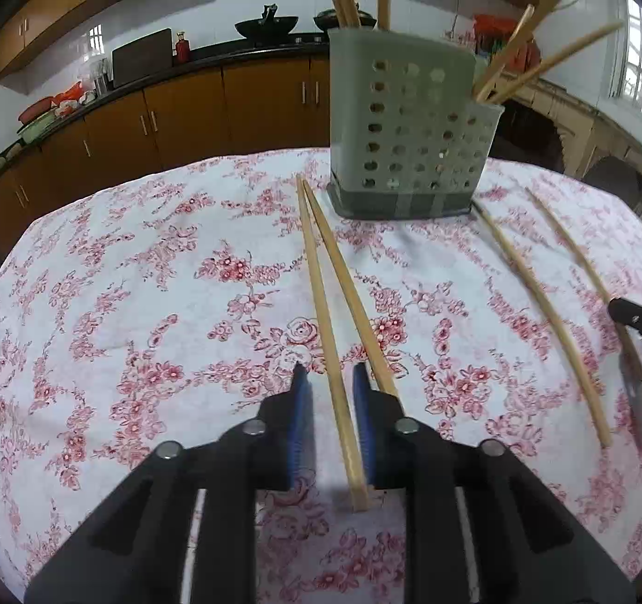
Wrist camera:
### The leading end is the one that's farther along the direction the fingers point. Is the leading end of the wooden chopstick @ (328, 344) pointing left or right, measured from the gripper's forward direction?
left

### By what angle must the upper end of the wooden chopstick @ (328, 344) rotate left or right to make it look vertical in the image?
turn it 11 degrees right

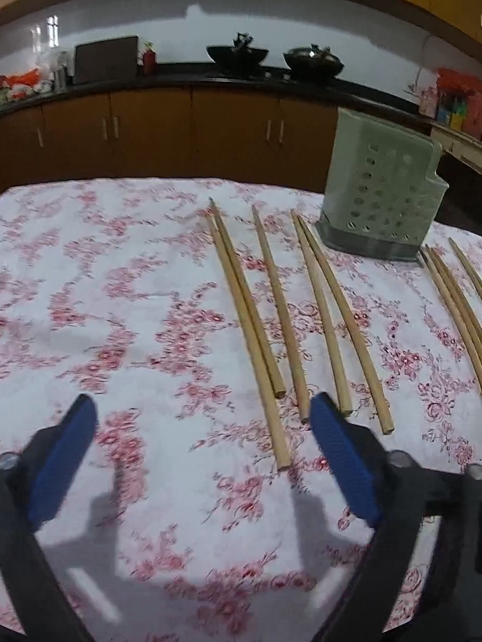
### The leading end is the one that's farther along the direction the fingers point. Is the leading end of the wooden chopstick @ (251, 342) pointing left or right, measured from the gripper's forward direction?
left

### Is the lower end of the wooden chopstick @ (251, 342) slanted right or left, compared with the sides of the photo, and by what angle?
17 degrees right

